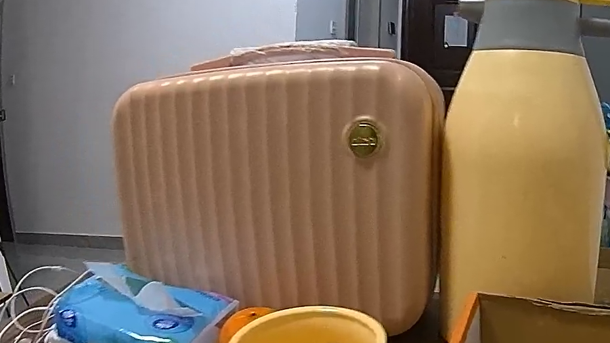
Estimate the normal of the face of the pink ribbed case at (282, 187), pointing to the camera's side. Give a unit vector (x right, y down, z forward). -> [-0.35, 0.16, -0.92]
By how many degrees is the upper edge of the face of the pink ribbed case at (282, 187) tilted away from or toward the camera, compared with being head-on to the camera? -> 12 degrees toward the camera
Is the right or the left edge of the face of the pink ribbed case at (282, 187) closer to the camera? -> The right edge
